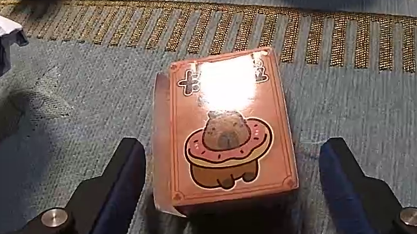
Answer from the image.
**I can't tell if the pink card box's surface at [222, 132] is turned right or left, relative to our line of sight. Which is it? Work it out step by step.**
Normal (right, down, forward): (-0.16, -0.44, -0.88)
Result: Left

